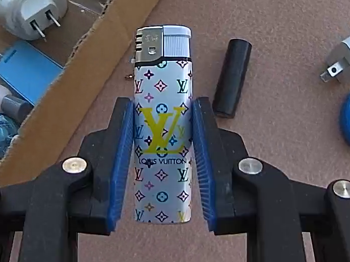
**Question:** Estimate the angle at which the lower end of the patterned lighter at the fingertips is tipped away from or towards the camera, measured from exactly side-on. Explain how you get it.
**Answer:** Ends: lower <161, 224>; upper <163, 25>
Axis, upper to lower (right, down, forward): (-0.01, 1.00, 0.07)
Result: away from the camera by 3 degrees

